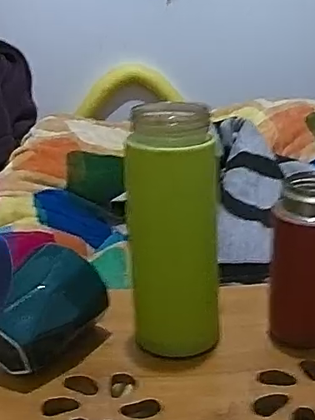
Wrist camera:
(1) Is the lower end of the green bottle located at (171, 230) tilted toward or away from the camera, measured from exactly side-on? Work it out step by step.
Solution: Ends: lower (177, 356); upper (167, 102)
Axis, upper to lower (right, down, forward): x=0.04, y=0.93, z=0.37
Result: Away.
